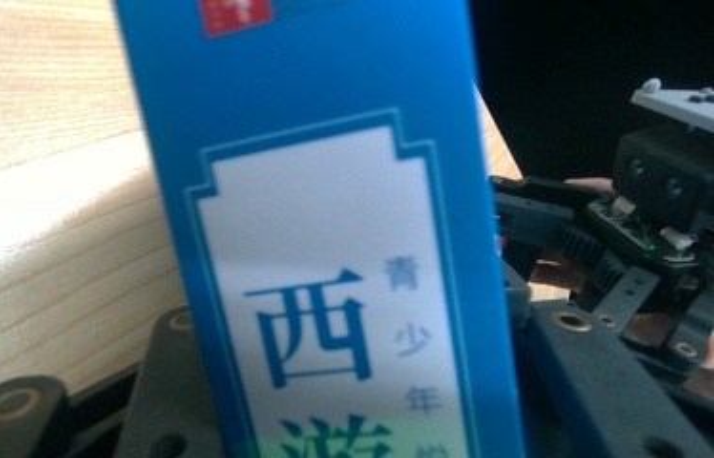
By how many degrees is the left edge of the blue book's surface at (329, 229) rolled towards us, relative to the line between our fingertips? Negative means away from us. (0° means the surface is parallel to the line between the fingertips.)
-5
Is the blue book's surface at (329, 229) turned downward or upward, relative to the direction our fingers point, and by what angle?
4 degrees up
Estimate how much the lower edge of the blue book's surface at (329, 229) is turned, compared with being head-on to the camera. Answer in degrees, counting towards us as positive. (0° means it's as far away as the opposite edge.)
-14
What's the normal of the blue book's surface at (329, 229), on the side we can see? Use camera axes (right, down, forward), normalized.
[0.03, 0.23, -0.97]
